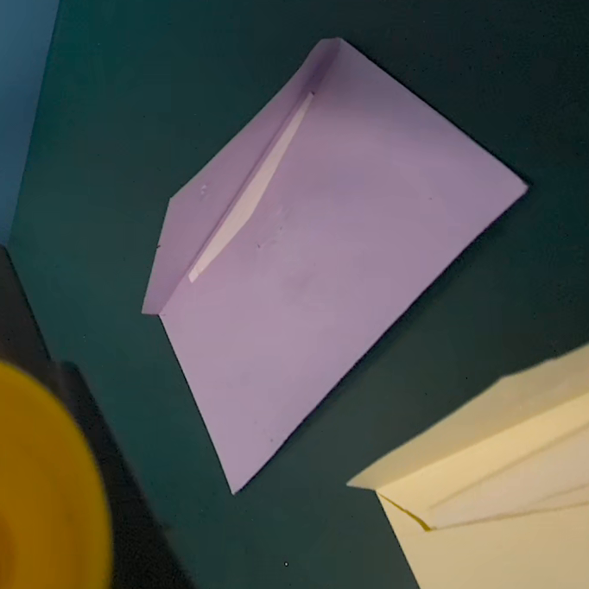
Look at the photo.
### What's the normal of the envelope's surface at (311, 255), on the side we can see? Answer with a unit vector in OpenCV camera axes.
x=-0.69, y=-0.05, z=-0.73

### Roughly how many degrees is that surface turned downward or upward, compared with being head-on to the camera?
6 degrees up

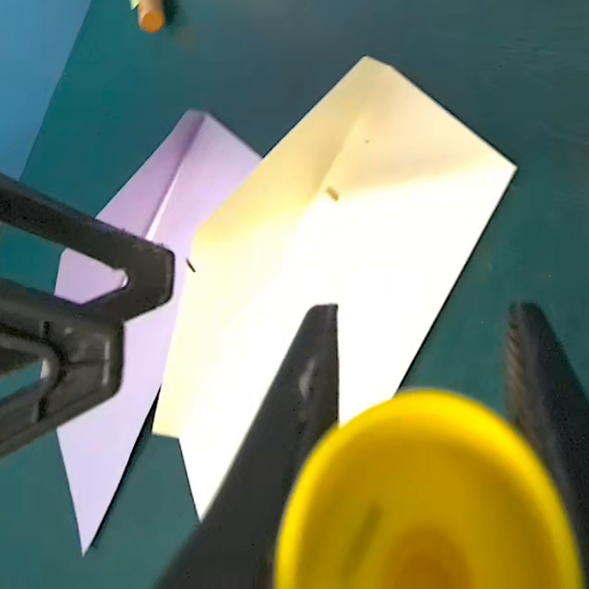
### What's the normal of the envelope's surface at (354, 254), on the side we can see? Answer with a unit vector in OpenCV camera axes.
x=-0.77, y=-0.19, z=-0.61

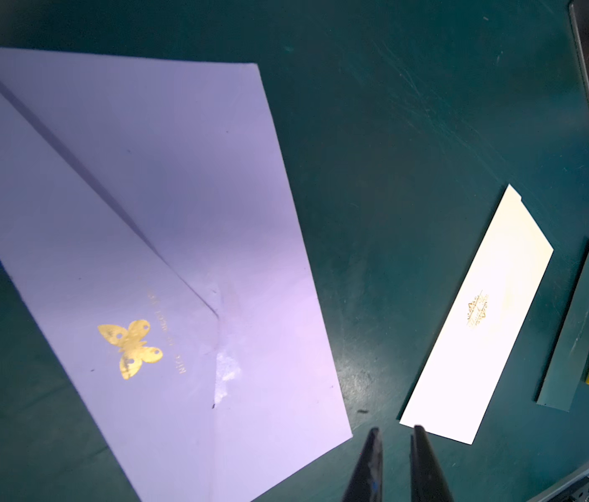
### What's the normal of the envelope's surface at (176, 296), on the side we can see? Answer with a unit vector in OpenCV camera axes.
x=0.23, y=0.11, z=-0.97

